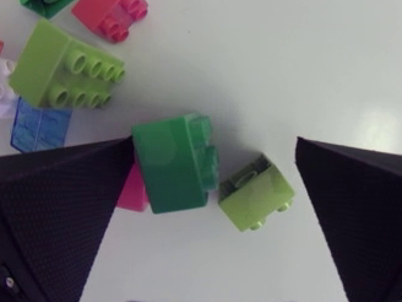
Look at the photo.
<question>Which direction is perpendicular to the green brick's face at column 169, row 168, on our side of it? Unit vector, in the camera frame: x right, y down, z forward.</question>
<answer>x=-0.04, y=0.21, z=-0.98</answer>
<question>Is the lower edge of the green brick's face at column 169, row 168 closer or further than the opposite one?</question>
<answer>Further</answer>
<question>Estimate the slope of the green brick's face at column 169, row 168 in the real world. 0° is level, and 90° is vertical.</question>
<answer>3°</answer>
